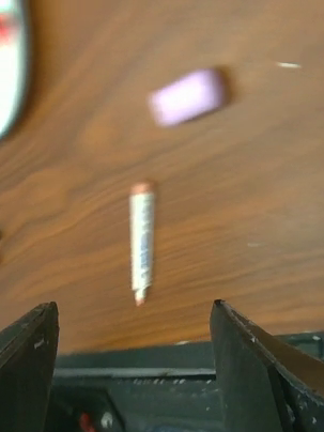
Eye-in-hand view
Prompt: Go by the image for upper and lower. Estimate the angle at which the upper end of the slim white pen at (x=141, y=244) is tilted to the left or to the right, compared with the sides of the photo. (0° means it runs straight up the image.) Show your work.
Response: Ends: upper (x=142, y=182); lower (x=141, y=305)
Result: 1 degree right.

